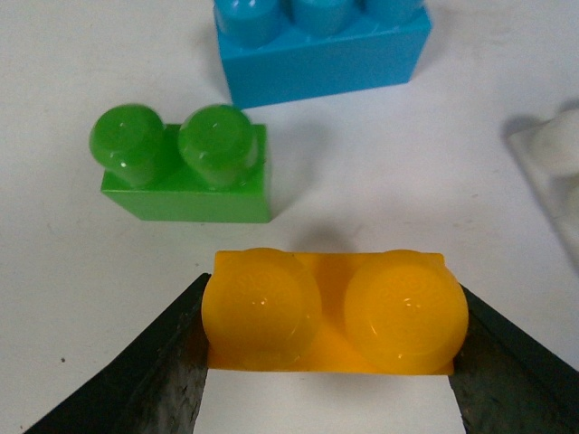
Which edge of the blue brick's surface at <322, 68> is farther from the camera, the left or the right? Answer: Right.
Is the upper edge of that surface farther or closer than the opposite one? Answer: Closer.
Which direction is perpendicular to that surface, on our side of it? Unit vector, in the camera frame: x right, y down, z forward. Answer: x=0.18, y=0.93, z=-0.31
